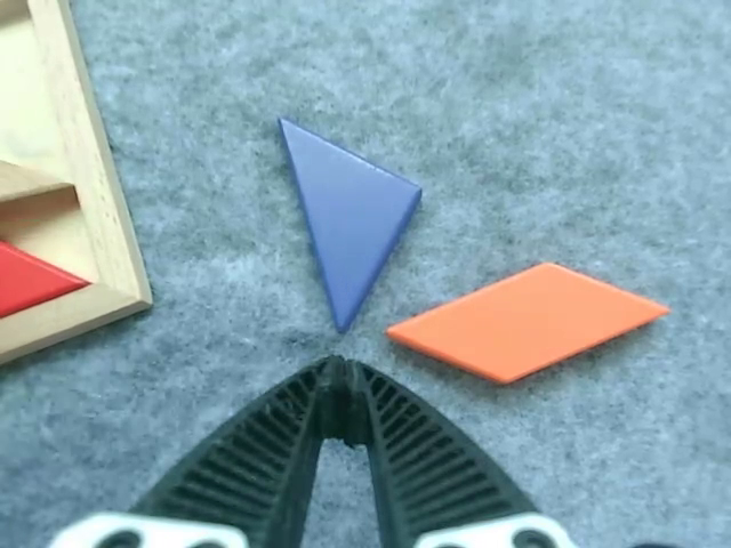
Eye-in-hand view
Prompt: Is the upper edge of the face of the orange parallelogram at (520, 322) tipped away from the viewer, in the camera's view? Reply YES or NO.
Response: YES

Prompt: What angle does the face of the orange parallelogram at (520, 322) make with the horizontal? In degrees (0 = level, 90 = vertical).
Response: 3 deg

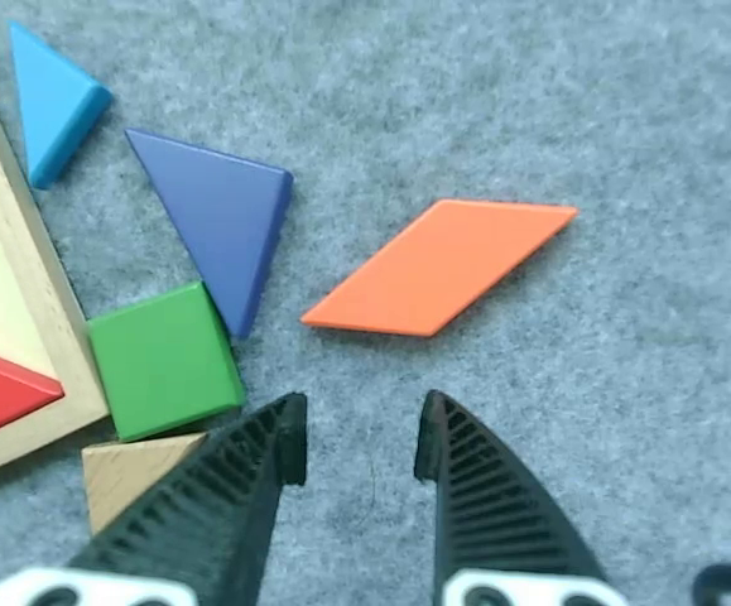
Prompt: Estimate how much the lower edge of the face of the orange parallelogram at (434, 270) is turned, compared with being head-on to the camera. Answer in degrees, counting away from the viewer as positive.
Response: -4

